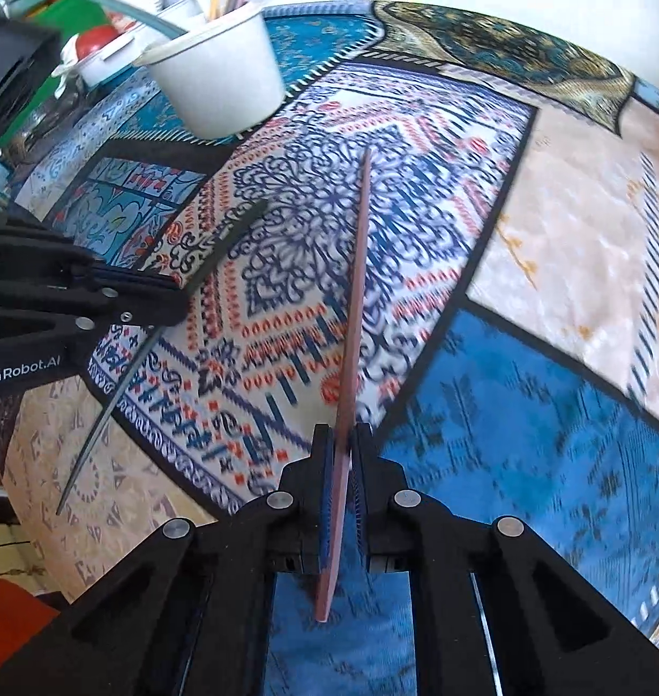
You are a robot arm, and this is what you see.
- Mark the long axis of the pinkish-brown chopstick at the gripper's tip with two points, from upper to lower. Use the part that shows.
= <368, 149> and <325, 622>
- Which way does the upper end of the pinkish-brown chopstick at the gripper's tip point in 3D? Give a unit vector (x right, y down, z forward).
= (0.10, -0.96, 0.27)
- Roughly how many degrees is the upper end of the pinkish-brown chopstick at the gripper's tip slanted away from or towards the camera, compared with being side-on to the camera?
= away by 17°
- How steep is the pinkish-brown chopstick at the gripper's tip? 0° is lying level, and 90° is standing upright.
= 0°
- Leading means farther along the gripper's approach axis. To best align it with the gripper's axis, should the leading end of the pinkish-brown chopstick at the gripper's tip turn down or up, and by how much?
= turn it down by 60°
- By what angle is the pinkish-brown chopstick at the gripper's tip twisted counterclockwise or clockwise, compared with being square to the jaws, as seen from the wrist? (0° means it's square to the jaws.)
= clockwise by 6°
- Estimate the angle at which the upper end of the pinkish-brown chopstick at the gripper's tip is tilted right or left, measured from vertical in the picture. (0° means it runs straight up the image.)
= right by 5°
